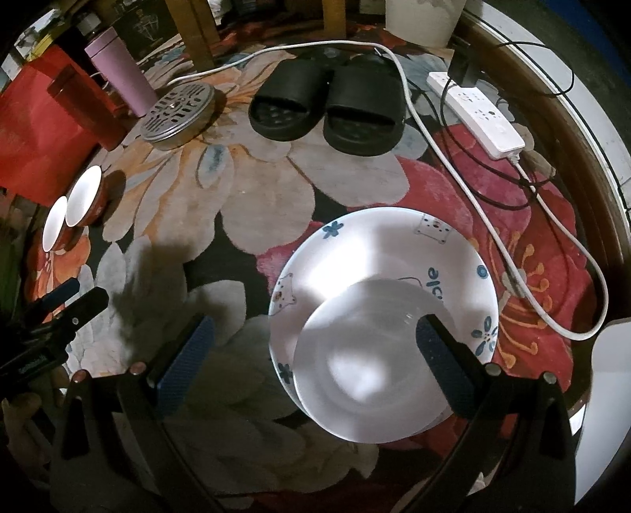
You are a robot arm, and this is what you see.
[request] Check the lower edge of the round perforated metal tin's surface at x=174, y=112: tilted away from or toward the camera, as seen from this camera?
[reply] Toward
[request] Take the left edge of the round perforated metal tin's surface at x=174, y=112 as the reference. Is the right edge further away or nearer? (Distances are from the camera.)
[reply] Nearer
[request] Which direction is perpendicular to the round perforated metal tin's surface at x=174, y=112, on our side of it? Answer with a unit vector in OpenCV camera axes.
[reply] (-0.07, -0.28, -0.96)
